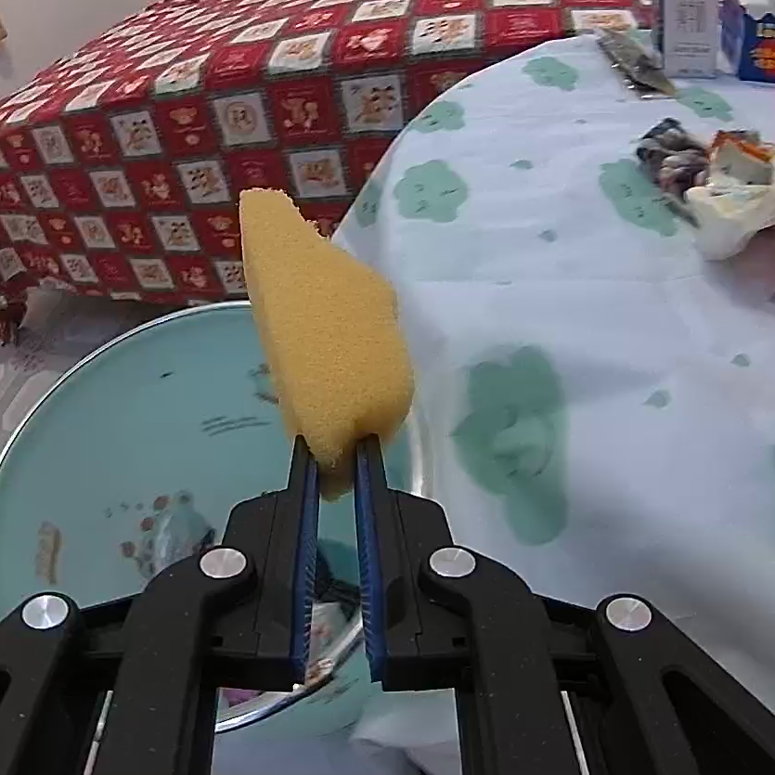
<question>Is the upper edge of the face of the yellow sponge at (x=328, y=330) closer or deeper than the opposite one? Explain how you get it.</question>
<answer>Normal (right, down, forward): [0.23, -0.60, -0.76]
Result: deeper</answer>
